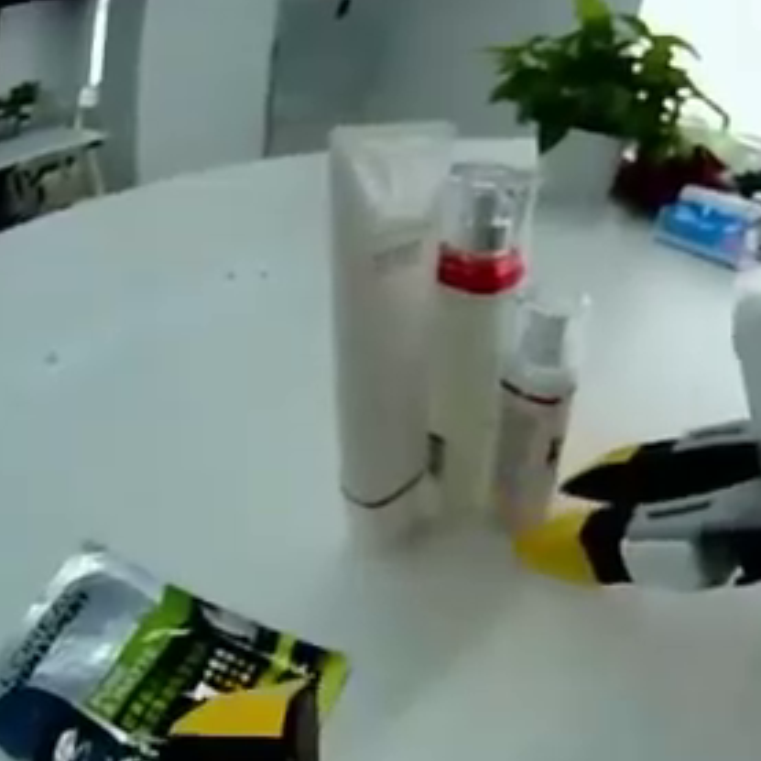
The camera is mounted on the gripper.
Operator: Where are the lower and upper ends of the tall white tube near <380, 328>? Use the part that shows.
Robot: <380, 537> and <398, 122>
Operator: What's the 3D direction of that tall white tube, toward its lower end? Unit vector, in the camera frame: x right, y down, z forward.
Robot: [-0.01, 0.87, 0.50]
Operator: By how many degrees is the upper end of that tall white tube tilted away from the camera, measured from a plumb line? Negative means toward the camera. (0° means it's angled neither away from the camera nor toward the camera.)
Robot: 2
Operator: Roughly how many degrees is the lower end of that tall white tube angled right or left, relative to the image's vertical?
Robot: Left by 2 deg.
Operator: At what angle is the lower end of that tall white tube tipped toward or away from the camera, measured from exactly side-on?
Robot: Away by 28 deg.
